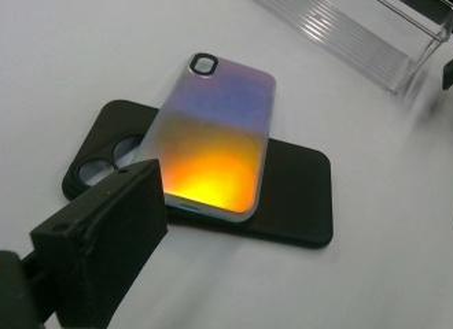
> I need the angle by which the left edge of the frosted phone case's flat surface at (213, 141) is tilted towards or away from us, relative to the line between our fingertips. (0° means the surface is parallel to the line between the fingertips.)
towards by 18 degrees
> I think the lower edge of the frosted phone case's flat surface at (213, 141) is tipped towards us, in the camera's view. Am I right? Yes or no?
yes
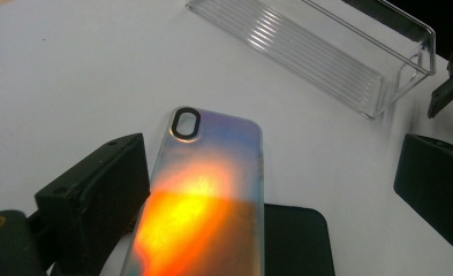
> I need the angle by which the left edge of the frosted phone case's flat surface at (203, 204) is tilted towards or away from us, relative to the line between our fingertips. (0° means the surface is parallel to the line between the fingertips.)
towards by 15 degrees
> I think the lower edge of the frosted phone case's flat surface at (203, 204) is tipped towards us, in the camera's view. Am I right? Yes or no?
yes
